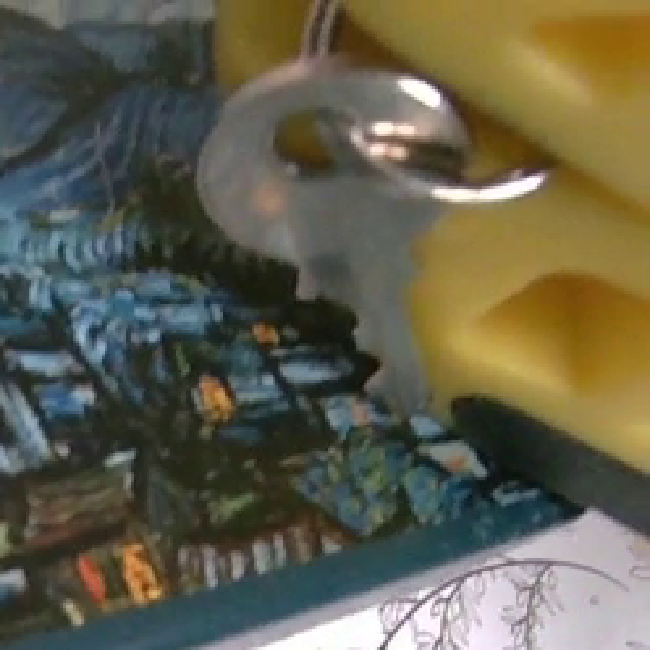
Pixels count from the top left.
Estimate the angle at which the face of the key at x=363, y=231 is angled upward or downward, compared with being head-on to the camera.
49 degrees downward
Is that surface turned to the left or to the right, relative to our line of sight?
to the left
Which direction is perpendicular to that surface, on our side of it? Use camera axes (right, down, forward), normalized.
(-0.18, 0.79, -0.59)
